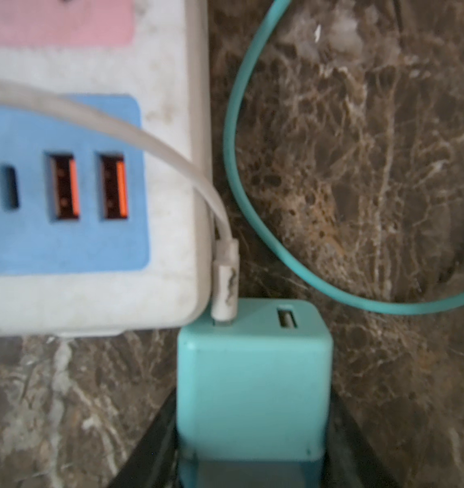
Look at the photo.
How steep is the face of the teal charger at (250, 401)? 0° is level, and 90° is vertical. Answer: 2 degrees
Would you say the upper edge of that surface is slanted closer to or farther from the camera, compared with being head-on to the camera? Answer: Closer
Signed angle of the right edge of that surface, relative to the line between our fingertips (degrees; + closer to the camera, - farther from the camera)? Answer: -3
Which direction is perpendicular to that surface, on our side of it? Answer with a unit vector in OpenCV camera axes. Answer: x=-0.01, y=0.16, z=-0.99
